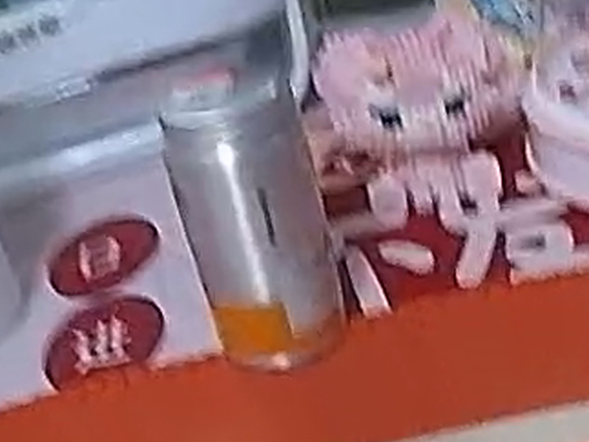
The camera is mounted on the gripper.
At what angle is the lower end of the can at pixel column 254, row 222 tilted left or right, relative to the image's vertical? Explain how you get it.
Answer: Ends: lower column 289, row 366; upper column 221, row 79
Result: Right by 13°.
